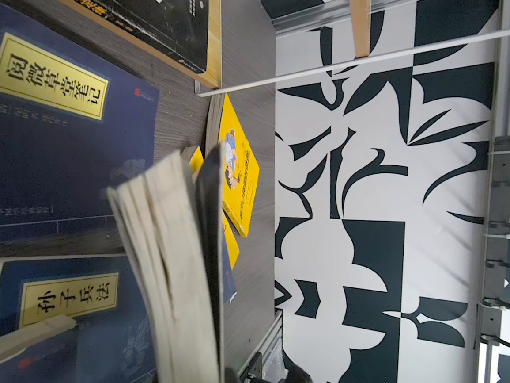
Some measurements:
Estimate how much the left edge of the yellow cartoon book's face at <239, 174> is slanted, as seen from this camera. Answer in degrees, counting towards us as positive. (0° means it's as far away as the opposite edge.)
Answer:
71
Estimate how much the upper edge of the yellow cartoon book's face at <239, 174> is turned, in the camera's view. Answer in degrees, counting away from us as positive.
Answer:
3
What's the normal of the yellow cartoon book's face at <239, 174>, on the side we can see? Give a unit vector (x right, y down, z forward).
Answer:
x=0.96, y=0.01, z=-0.27
